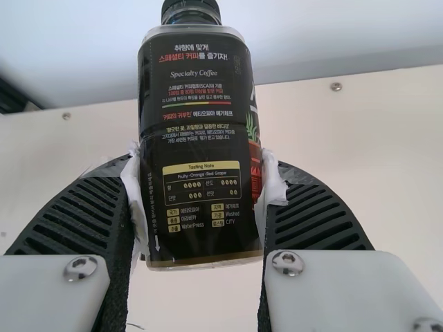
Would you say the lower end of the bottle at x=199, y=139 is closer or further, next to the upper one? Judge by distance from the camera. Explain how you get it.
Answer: Ends: lower x=203, y=267; upper x=196, y=0
Axis, upper to lower (right, down, forward): x=0.04, y=0.98, z=-0.17
Result: Closer.
